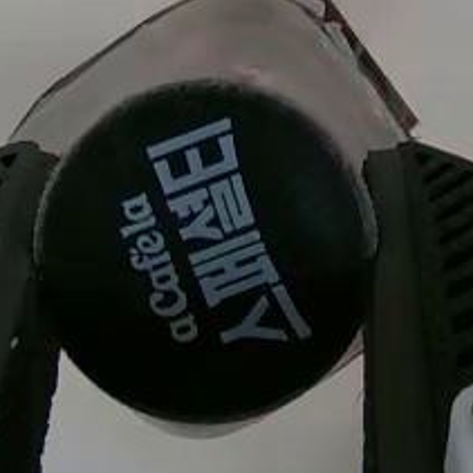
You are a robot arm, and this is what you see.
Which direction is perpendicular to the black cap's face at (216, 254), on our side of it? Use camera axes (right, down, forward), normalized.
(-0.04, 0.28, -0.96)
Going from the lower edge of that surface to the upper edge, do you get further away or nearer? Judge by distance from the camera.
nearer
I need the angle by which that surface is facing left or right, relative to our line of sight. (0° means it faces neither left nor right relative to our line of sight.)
4 deg left
